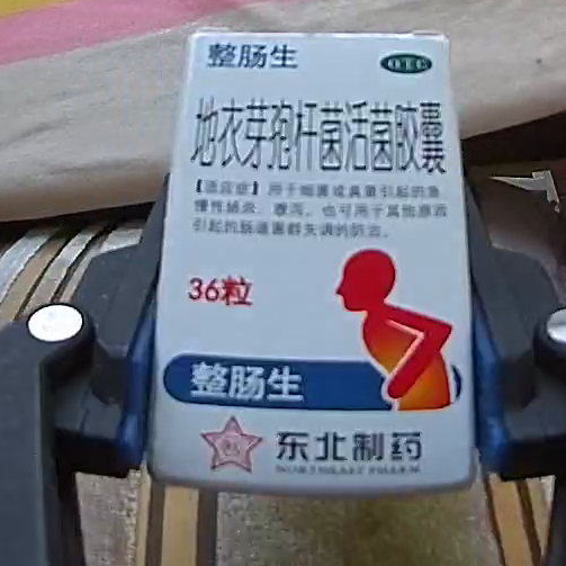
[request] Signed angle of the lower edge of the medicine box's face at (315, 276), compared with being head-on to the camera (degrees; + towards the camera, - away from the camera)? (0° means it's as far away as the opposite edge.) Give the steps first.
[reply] Normal (right, down, forward): (-0.04, -0.20, -0.98)
Result: 12
